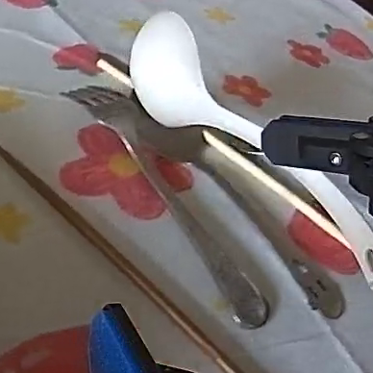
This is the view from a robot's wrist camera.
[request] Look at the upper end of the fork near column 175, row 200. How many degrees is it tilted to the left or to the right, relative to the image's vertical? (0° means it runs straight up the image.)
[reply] 36° to the left
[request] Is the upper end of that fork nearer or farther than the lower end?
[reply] farther
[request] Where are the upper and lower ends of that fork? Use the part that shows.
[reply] column 82, row 78 and column 260, row 326
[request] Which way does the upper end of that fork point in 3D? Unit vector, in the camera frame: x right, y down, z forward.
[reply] (-0.53, -0.67, 0.52)
